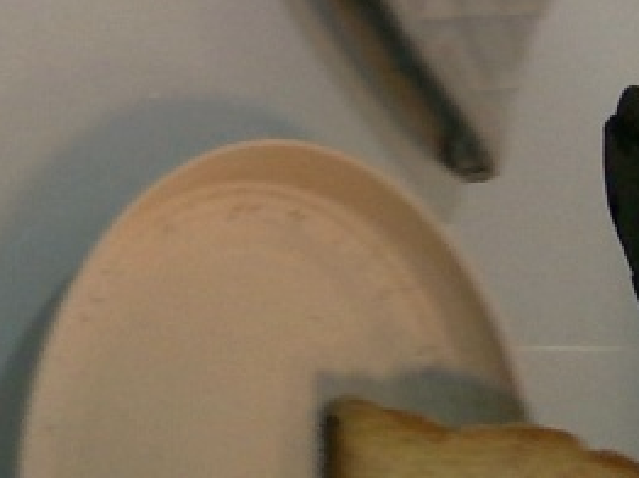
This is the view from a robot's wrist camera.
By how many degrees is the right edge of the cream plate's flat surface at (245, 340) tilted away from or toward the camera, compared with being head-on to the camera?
39 deg away from the camera
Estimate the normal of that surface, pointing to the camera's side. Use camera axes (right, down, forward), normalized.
x=0.68, y=-0.14, z=-0.72
